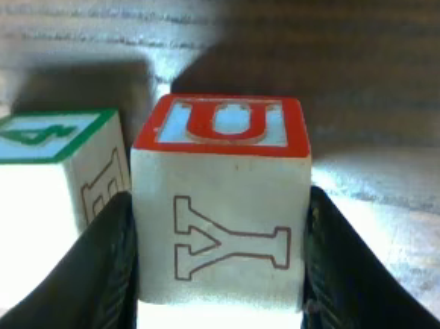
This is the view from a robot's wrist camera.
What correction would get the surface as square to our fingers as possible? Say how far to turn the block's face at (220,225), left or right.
turn it 5 deg right

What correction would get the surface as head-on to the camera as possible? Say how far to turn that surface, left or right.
turn it 5 deg right

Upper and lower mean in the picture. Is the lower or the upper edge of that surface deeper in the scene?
the lower edge

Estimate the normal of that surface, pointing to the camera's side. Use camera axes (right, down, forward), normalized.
(-0.07, 0.37, -0.93)

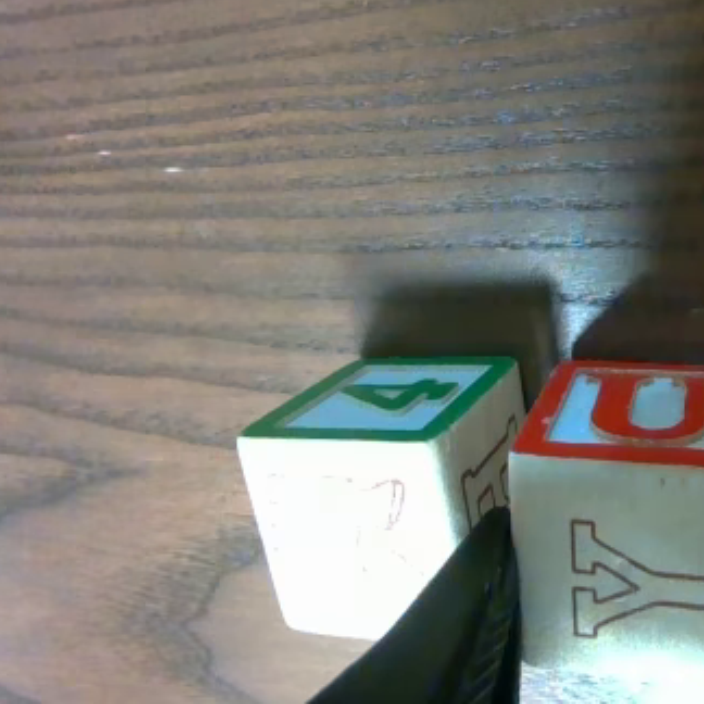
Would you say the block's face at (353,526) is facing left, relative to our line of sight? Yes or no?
yes

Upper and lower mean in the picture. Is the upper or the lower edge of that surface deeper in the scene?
the lower edge

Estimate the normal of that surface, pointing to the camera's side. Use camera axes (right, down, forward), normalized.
(-0.49, 0.31, -0.81)

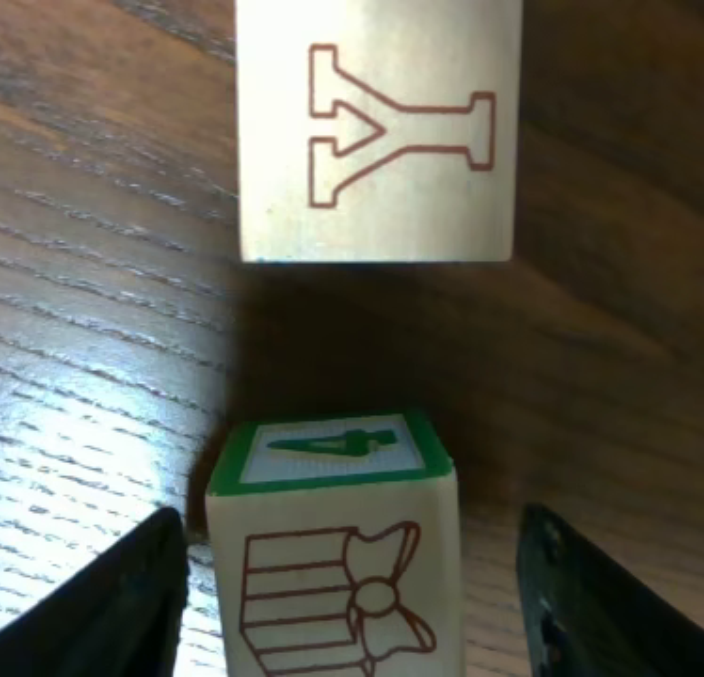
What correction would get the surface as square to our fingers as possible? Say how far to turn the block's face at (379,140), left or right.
turn it 3 deg left

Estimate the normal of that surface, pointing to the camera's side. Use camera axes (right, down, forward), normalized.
(0.05, 0.14, -0.99)

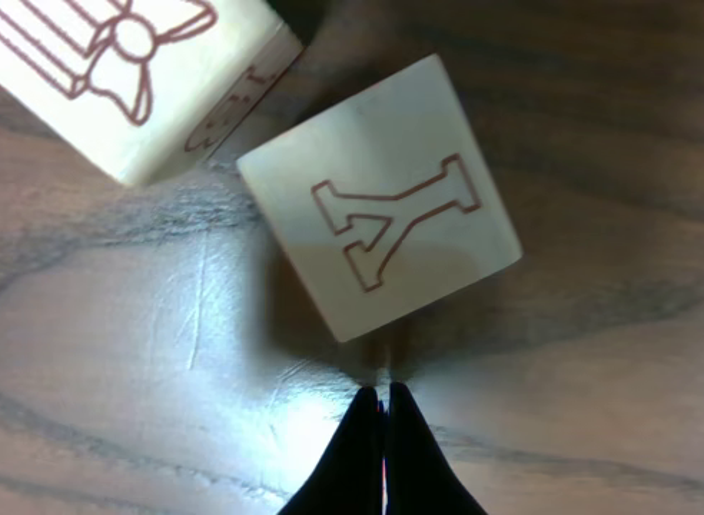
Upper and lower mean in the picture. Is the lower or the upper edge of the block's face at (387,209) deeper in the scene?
the lower edge

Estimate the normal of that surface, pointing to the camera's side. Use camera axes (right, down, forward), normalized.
(-0.03, 0.25, -0.97)

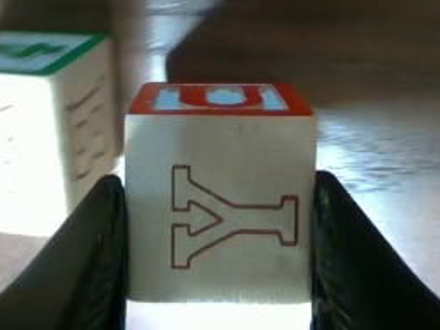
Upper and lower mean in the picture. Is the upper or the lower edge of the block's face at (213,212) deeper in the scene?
the lower edge

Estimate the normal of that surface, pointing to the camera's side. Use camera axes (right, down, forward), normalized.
(0.00, 0.24, -0.97)

